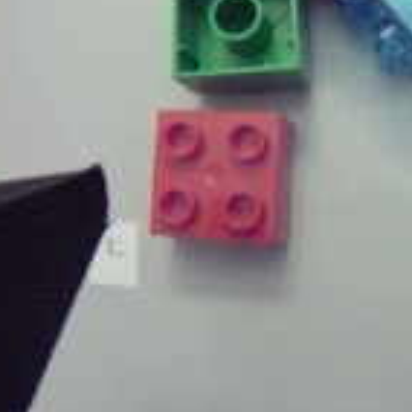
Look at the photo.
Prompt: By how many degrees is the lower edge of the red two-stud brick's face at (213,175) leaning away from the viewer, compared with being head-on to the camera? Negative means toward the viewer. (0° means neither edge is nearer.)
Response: -5

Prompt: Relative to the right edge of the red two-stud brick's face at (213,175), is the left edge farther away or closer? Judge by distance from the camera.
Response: Farther away.

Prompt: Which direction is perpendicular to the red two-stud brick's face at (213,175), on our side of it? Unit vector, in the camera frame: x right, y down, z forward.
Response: [-0.26, -0.04, -0.97]

